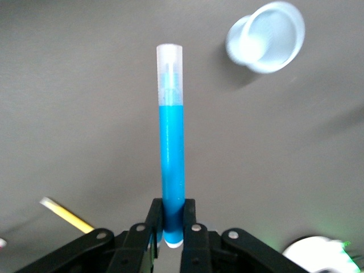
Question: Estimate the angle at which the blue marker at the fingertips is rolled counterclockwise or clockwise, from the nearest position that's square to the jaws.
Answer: 0 deg

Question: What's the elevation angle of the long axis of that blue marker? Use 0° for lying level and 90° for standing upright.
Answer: 12 deg

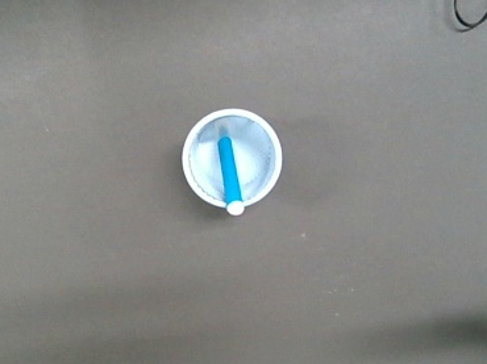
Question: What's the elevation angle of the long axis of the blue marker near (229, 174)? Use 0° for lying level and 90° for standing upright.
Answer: 54 deg

